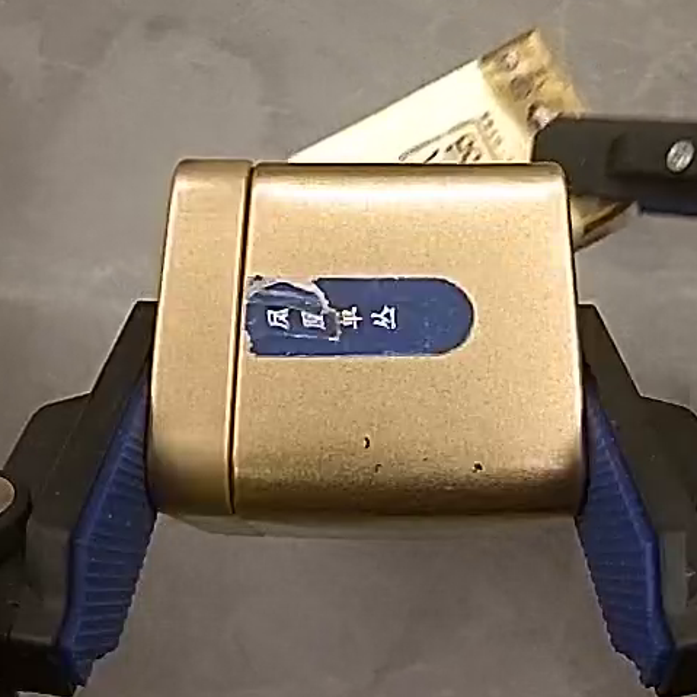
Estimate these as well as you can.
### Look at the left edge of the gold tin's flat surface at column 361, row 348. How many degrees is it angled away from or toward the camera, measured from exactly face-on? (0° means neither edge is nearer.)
0°

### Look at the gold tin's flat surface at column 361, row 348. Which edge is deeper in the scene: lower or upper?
upper

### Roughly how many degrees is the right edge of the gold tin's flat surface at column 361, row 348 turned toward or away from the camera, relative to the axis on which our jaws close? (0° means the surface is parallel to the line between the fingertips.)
toward by 1°

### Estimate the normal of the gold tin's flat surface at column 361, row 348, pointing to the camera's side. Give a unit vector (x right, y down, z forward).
(-0.02, -0.22, -0.98)

